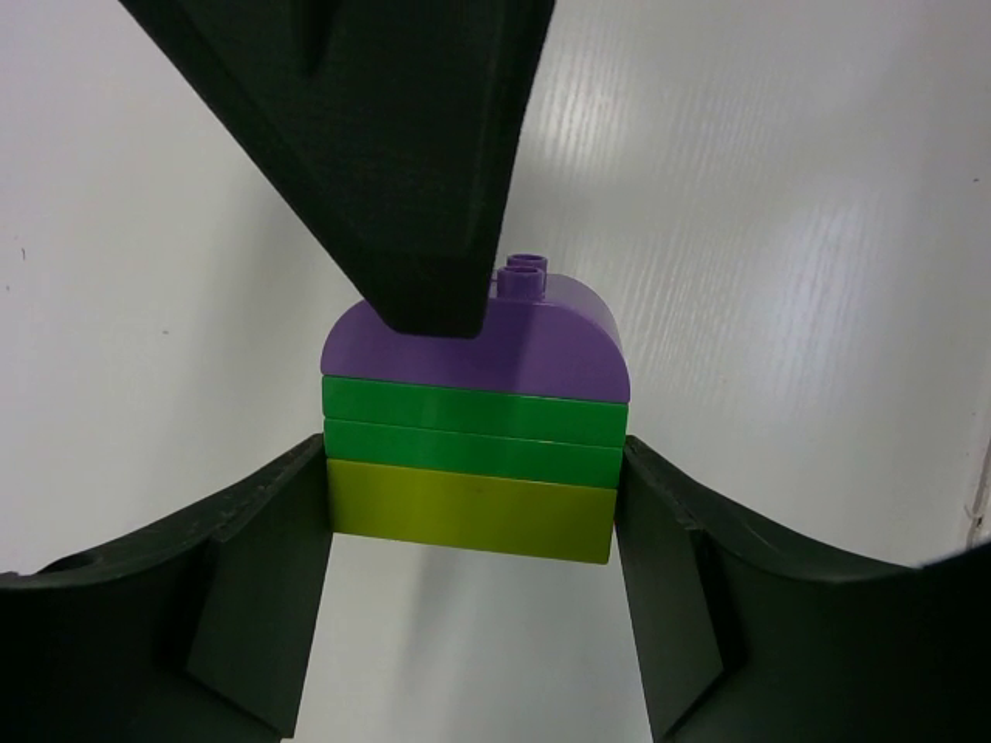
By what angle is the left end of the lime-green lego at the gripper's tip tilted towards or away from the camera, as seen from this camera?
6 degrees away
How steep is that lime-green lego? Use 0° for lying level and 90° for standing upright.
1 degree
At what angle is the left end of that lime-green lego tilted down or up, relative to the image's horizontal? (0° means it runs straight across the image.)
8 degrees up
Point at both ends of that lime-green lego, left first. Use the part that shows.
<323, 492> and <612, 533>
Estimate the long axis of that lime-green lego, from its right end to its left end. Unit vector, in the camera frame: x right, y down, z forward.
(-0.99, -0.12, 0.08)
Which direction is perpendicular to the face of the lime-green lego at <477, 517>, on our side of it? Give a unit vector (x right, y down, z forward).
(-0.12, 0.36, -0.92)
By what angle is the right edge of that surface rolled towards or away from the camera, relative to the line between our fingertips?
6 degrees towards
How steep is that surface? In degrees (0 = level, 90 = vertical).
23 degrees
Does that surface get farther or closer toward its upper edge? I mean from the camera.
Closer
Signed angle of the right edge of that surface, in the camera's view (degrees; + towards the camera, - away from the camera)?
10
